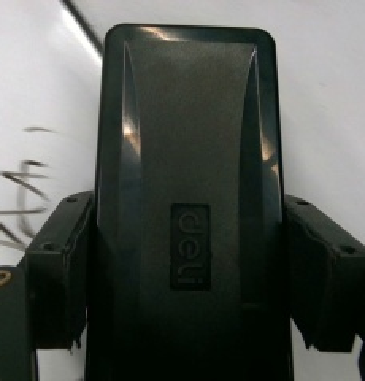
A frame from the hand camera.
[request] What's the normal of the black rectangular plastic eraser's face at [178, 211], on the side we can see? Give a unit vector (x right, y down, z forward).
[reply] (0.13, -0.17, -0.98)
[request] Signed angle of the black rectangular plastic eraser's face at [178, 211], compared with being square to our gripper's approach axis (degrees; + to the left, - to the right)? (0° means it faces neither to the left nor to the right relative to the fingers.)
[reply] -2
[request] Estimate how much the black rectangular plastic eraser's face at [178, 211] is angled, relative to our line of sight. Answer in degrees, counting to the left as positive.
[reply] -7
